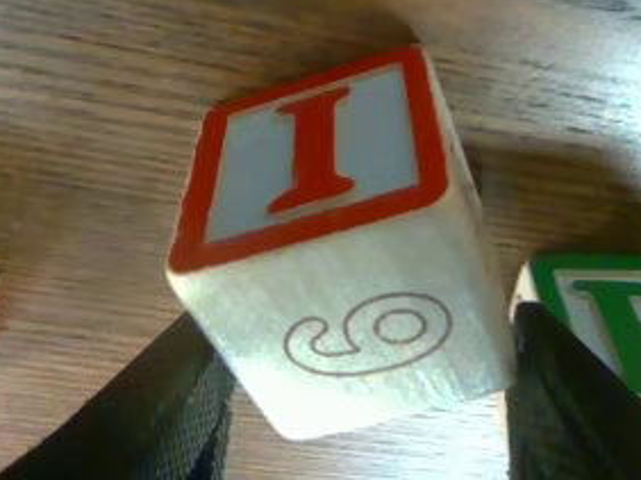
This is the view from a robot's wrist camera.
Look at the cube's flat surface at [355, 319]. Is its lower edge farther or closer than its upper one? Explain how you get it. Normal (right, down, forward): x=0.00, y=0.64, z=-0.77
Result: farther
